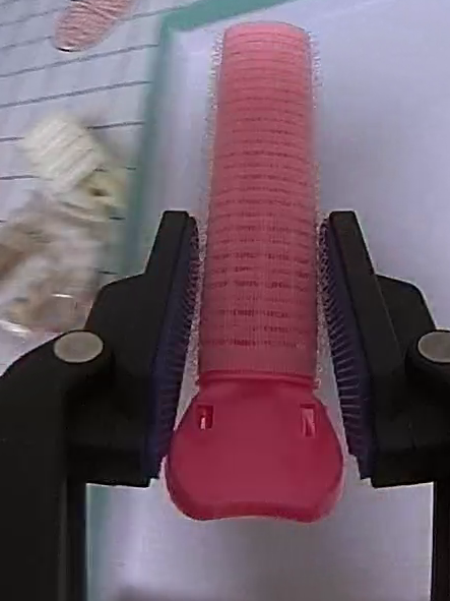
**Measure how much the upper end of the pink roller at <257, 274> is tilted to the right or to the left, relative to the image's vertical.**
0 degrees

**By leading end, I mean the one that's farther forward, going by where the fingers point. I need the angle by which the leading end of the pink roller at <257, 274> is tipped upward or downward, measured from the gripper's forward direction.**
30 degrees upward

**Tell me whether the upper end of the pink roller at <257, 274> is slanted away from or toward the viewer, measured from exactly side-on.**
away from the viewer

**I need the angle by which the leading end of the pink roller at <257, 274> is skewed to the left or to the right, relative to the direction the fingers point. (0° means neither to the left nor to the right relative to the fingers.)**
0 degrees

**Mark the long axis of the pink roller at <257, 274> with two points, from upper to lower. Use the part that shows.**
<256, 23> and <257, 521>

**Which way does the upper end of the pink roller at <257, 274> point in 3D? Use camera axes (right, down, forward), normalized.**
x=0.03, y=-0.91, z=0.41

